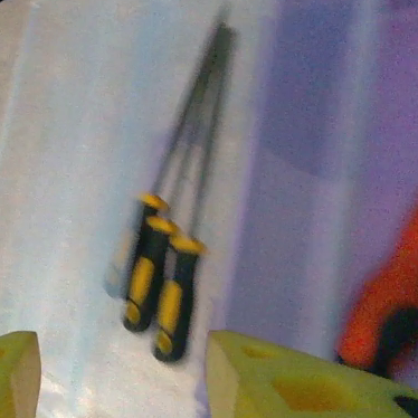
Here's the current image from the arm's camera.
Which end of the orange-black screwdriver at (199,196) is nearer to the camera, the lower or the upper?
Lower
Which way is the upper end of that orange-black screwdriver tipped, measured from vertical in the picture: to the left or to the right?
Right
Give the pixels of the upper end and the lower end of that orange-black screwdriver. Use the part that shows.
(231,27) and (166,362)
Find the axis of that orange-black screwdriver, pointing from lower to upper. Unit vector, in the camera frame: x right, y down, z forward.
x=0.18, y=-0.96, z=0.20
